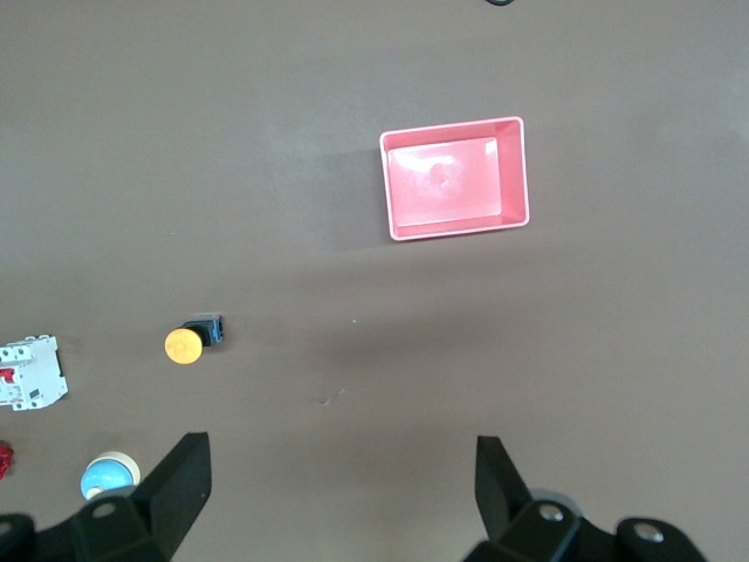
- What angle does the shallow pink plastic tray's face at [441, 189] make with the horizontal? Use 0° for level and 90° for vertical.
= 1 degree
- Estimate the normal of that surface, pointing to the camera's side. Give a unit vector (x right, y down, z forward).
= [0.01, 0.18, -0.98]
